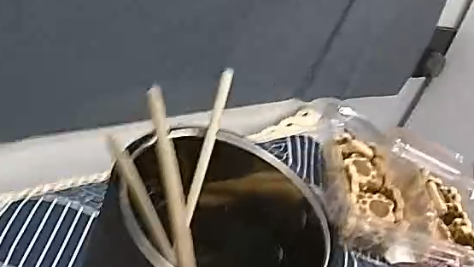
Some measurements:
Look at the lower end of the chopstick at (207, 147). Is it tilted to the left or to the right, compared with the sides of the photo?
Left
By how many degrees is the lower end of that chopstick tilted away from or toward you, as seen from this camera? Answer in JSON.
{"direction": "away", "degrees": 5}
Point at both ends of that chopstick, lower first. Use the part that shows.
(184, 225) and (228, 68)
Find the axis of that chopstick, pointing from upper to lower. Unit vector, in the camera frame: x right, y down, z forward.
[-0.28, 0.96, 0.04]
